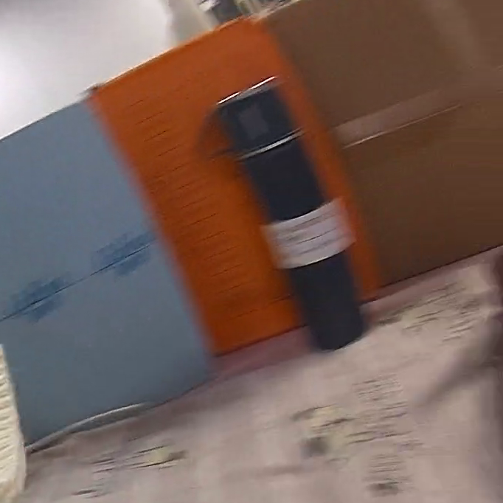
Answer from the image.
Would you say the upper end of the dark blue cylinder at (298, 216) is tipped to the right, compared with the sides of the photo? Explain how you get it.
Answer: Ends: upper (242, 90); lower (339, 348)
Result: no
